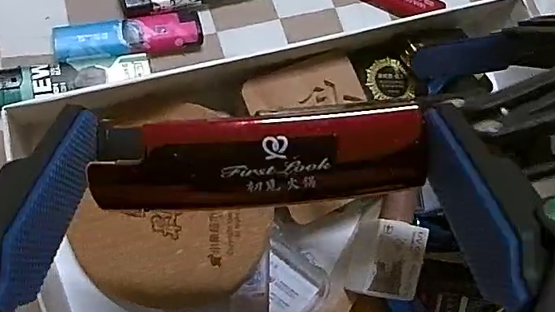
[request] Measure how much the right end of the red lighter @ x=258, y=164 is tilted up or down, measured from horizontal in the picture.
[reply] up by 5 degrees
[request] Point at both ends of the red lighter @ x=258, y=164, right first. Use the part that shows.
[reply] x=428, y=142 and x=86, y=171
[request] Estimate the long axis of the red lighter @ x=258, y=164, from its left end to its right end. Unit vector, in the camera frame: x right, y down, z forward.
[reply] x=1.00, y=-0.09, z=0.02
